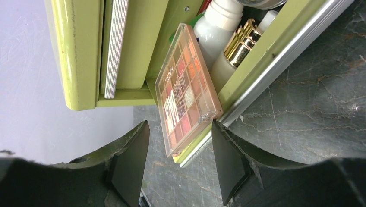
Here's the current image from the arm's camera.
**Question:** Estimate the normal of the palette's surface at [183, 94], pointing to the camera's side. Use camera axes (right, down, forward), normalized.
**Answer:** [-0.89, -0.05, -0.45]

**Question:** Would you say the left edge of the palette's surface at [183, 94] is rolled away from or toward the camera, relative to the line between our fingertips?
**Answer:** away

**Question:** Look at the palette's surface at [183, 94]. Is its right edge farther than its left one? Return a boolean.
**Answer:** false

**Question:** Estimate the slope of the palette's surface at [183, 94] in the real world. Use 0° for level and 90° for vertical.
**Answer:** 5 deg

